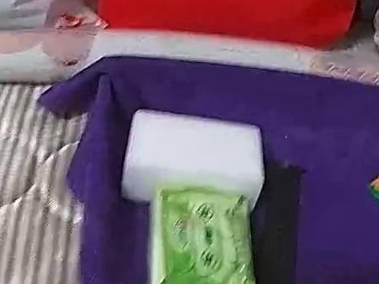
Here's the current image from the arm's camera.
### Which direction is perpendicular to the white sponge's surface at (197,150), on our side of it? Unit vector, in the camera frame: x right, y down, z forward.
x=0.17, y=-0.69, z=-0.70

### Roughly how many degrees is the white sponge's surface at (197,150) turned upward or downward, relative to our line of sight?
44 deg up

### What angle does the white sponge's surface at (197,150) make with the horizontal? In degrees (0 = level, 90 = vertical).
2 deg

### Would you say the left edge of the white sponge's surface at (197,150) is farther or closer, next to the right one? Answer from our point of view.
Closer

